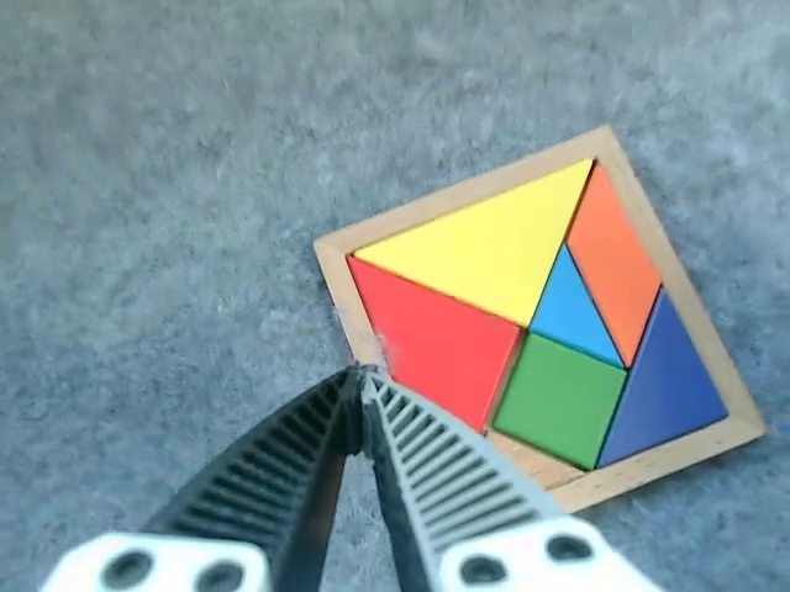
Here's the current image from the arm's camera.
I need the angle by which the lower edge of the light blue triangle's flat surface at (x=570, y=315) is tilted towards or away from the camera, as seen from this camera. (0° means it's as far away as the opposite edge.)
11° towards the camera.

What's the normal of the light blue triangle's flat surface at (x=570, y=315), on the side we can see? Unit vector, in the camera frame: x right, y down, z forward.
[-0.06, -0.22, -0.97]

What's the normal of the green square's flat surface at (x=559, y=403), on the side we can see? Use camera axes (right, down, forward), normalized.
[-0.06, -0.21, -0.98]

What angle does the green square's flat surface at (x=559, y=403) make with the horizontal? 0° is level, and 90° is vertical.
0°.

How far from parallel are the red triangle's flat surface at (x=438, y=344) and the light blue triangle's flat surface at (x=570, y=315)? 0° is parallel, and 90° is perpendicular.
0°.

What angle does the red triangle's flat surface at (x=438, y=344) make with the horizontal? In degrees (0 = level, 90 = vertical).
1°.

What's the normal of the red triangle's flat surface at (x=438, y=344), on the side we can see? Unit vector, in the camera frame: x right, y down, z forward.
[-0.06, -0.22, -0.97]

